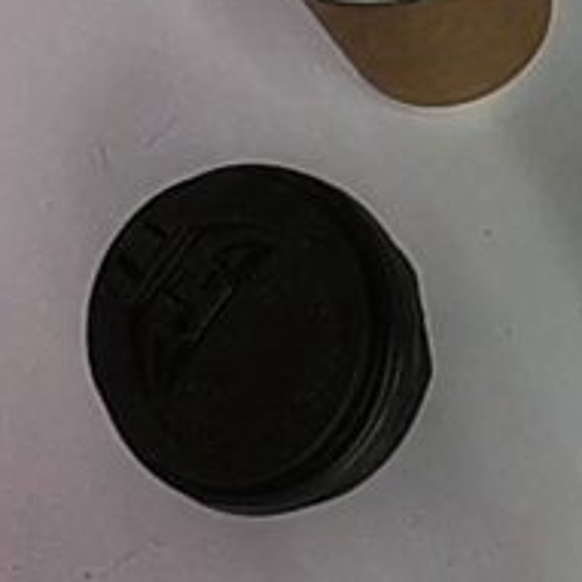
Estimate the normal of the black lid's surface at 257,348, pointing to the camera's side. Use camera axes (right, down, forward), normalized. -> [-0.32, -0.15, -0.93]
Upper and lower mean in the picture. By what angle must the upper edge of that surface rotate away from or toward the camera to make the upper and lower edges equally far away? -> turn it toward the camera by 6 deg
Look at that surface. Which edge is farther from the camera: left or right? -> the left edge
